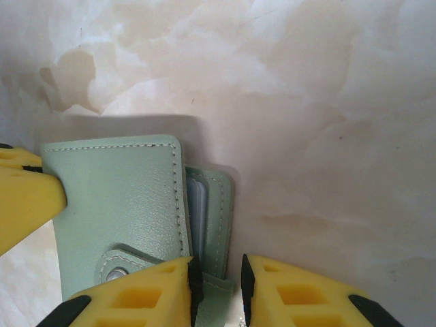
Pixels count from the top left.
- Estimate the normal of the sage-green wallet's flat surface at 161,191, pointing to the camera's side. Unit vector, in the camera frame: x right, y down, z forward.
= x=-0.34, y=0.22, z=-0.91
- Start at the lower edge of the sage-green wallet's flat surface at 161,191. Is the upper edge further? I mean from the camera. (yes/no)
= no
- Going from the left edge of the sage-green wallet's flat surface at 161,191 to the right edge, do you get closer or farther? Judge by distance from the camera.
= closer
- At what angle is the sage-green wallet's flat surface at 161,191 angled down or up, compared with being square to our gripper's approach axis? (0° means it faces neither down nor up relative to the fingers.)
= 12° up
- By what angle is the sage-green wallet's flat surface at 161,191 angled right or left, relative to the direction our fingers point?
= 21° left
